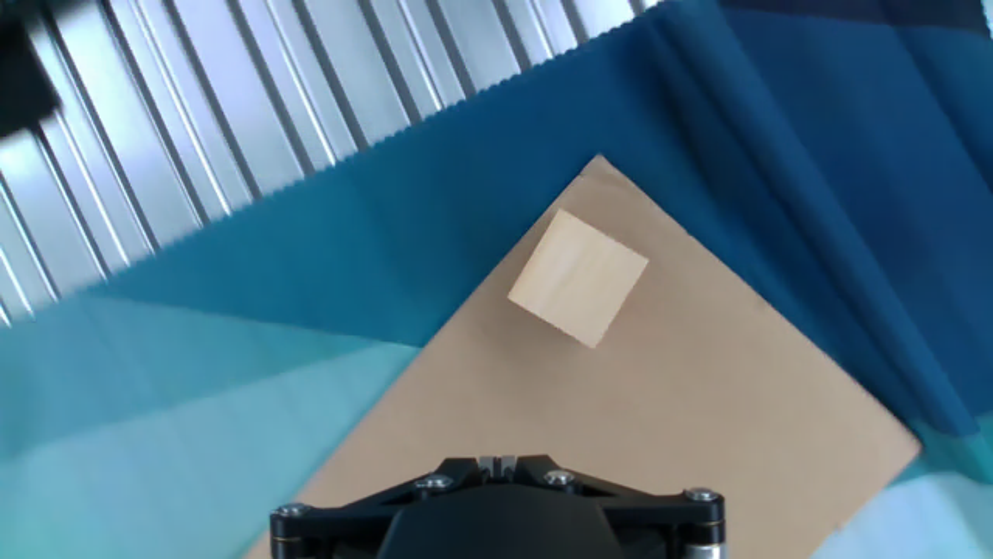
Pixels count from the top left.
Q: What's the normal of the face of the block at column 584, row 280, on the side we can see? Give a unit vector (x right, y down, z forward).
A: x=-0.05, y=0.07, z=-1.00
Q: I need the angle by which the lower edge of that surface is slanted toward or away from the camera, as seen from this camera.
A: 4° away.
